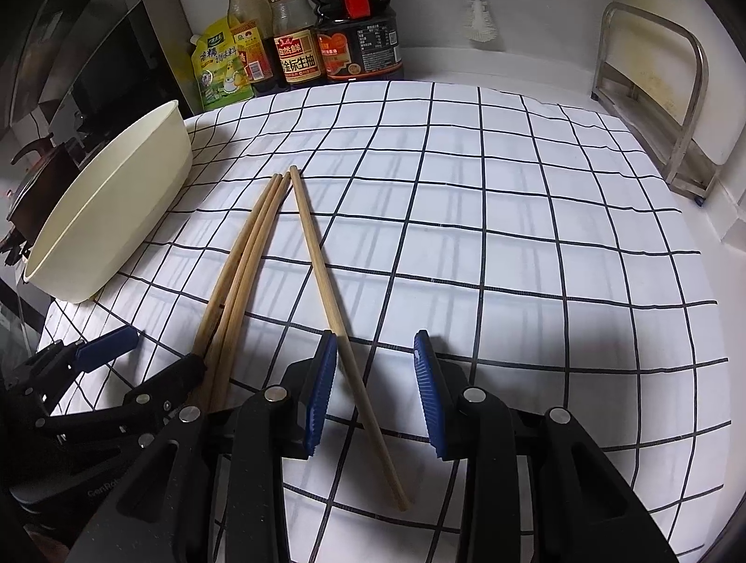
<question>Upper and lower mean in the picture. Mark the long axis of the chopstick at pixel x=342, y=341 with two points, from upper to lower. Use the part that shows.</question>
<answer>x=292, y=165 and x=405, y=510</answer>
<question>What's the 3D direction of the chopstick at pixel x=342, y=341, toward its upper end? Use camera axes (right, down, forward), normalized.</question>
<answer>x=-0.33, y=-0.78, z=0.53</answer>
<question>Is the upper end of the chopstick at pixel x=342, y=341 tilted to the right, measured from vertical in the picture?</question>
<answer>no</answer>
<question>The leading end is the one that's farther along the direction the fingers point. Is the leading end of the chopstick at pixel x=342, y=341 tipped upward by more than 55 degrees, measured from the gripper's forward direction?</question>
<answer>no</answer>
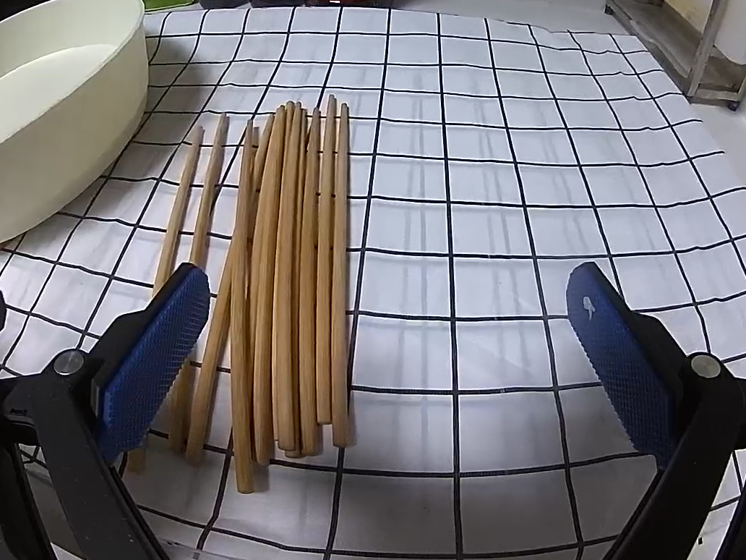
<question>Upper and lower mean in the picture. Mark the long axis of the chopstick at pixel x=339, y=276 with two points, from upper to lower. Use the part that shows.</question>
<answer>x=344, y=103 and x=339, y=446</answer>
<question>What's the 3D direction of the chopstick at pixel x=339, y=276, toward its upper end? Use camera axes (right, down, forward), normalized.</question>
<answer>x=-0.03, y=-0.84, z=0.55</answer>
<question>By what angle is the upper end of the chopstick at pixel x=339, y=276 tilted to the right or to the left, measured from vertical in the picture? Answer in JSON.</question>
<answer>{"direction": "right", "degrees": 1}</answer>
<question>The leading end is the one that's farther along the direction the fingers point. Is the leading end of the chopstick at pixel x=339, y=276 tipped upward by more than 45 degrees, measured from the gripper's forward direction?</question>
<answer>no</answer>
